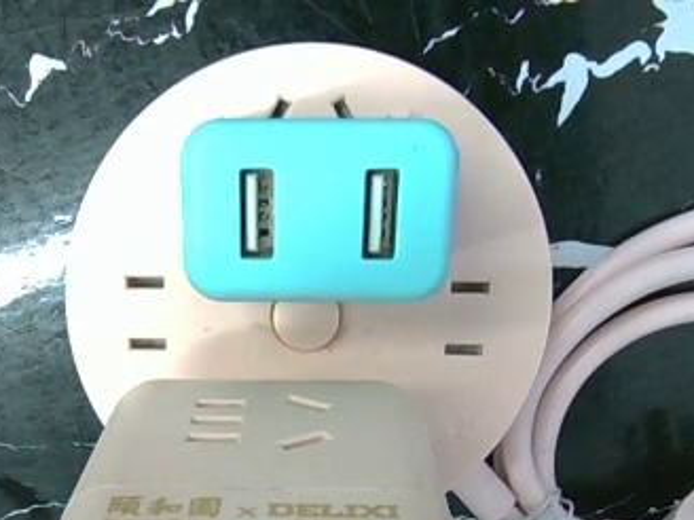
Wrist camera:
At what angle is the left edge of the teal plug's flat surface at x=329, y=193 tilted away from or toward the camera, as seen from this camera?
2° toward the camera
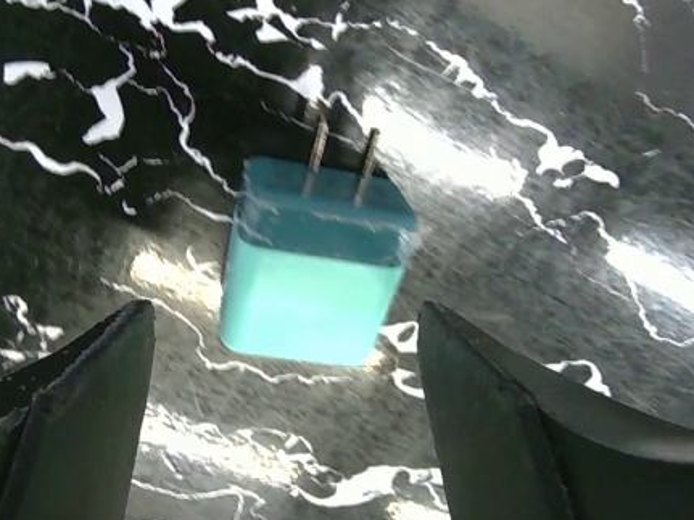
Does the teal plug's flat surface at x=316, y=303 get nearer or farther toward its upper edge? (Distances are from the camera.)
nearer
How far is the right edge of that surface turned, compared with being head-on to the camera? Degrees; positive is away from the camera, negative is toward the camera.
10
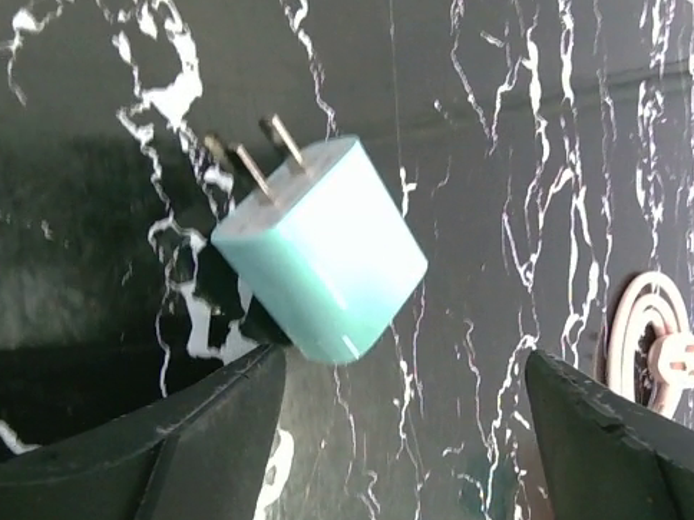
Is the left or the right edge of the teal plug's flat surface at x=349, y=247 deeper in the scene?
the right edge
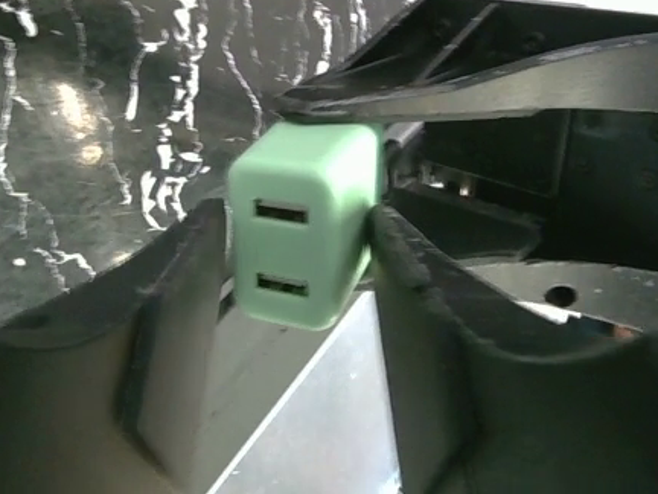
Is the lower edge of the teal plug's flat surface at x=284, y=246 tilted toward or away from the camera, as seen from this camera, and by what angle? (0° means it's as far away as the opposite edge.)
29° away from the camera
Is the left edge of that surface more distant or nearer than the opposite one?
more distant
